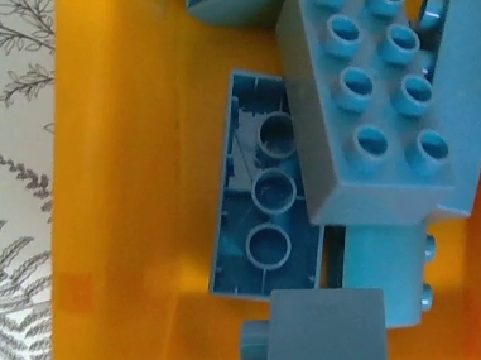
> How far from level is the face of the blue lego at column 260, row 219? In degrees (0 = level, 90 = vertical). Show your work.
Normal (right, down, forward): [-0.05, -0.21, -0.98]
Up: [-0.01, -0.15, -0.99]
Result: 4°.
